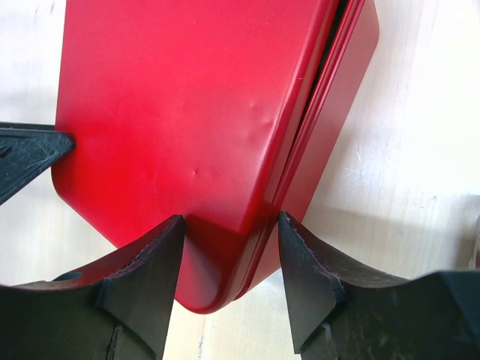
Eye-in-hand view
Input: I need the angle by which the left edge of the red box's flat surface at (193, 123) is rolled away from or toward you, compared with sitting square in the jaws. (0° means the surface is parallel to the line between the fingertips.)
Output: away from me by 33 deg
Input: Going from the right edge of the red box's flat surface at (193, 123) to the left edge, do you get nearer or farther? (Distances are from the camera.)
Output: farther
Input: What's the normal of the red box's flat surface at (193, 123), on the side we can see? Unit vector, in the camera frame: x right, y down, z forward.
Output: x=-0.55, y=0.03, z=-0.83
